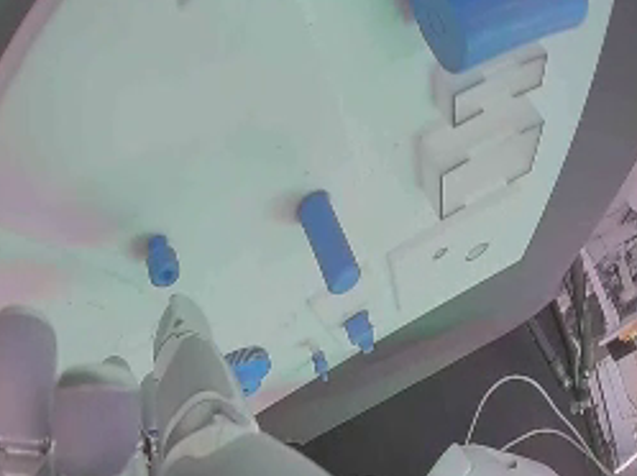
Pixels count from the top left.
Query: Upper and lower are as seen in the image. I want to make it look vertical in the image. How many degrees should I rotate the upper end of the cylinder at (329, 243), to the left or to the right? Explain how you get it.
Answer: Ends: upper (308, 197); lower (348, 290)
Result: Turn it right by 24 deg.
